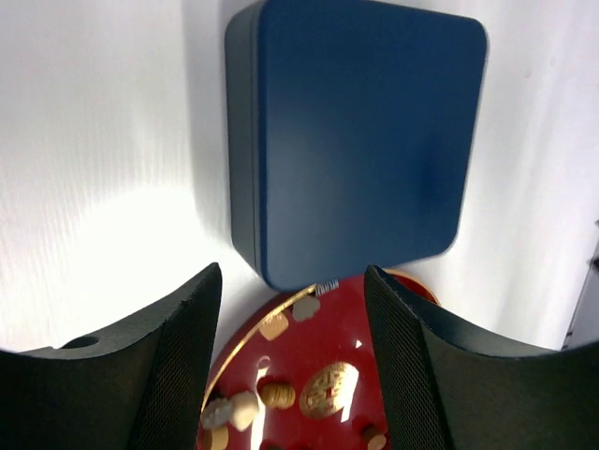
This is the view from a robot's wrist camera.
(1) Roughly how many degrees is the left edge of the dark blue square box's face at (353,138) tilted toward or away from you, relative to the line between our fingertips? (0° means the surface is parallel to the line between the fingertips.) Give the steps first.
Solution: Normal (right, down, forward): (0.45, 0.29, -0.85)
Line between the fingertips: (1.00, 0.00, 0.01)
Result: toward me by 26 degrees
